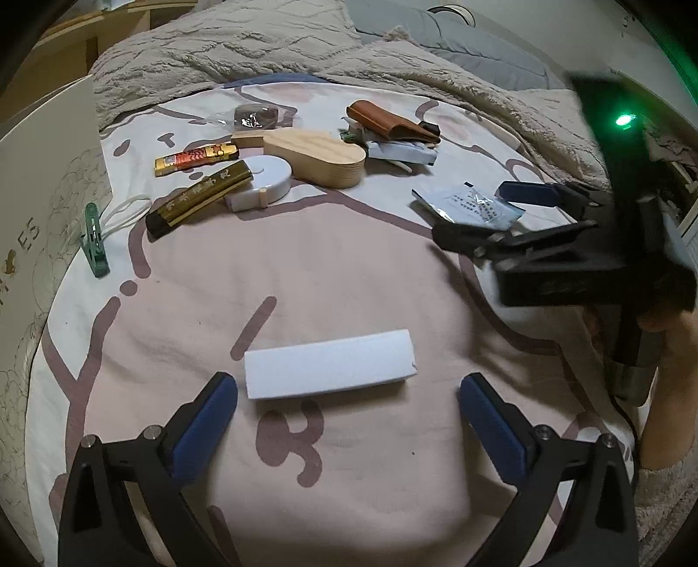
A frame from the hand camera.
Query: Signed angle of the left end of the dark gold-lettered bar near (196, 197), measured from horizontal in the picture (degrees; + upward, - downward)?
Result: -32
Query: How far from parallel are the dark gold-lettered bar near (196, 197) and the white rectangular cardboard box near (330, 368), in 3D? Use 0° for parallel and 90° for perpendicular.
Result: 26°
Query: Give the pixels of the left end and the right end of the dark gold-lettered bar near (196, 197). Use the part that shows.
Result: (146, 232) and (249, 167)
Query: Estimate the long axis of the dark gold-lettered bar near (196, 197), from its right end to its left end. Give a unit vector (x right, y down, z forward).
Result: x=-0.81, y=0.52, z=-0.26
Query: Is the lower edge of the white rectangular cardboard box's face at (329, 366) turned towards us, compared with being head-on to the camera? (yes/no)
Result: yes
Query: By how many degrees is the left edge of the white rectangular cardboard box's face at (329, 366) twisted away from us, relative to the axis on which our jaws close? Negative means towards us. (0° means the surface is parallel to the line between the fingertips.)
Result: -2
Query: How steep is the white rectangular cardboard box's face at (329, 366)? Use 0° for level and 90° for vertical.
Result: 11°
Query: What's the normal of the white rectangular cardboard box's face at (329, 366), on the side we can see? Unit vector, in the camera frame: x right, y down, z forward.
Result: x=0.06, y=-0.46, z=-0.89
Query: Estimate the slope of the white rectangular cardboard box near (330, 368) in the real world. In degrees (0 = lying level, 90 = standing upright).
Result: 7°
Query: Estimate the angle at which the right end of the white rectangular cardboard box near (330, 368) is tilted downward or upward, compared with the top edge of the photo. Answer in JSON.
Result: {"direction": "up", "degrees": 8}
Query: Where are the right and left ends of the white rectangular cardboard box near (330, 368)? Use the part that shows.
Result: (414, 353) and (244, 378)
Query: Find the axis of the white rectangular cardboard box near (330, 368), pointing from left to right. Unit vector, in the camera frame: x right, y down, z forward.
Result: x=0.98, y=-0.13, z=0.12
